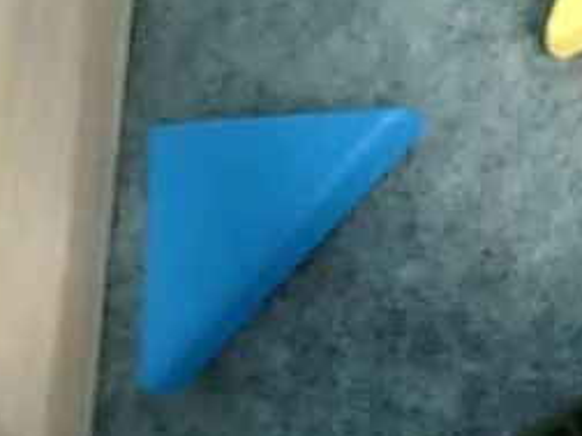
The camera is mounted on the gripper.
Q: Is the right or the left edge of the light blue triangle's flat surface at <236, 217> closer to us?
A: Right.
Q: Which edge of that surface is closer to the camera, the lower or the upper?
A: Lower.
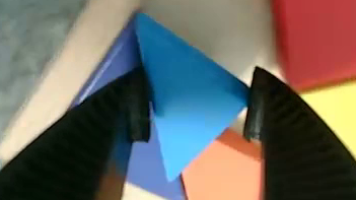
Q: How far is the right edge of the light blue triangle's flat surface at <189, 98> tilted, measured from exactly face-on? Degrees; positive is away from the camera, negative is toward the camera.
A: 0
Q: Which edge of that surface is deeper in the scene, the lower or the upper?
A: Lower.
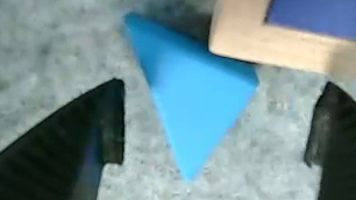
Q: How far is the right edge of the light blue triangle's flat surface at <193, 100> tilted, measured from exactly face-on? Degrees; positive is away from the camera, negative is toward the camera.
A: -3
